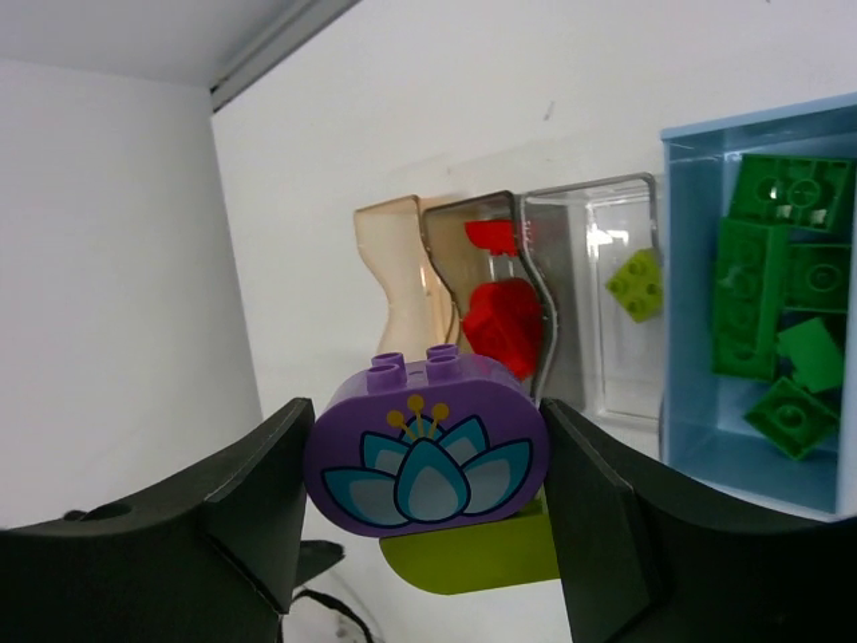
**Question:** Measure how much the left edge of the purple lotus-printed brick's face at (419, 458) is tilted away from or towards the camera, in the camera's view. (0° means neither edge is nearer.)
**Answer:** 1 deg away

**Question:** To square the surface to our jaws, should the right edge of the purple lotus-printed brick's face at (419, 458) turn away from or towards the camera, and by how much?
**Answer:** 0 deg

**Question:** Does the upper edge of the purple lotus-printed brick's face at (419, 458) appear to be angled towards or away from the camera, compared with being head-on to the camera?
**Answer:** towards

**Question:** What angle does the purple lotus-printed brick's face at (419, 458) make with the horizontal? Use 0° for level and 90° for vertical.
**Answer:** 46 deg

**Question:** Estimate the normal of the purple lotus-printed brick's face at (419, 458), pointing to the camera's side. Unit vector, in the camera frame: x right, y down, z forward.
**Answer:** x=-0.01, y=0.18, z=-0.98

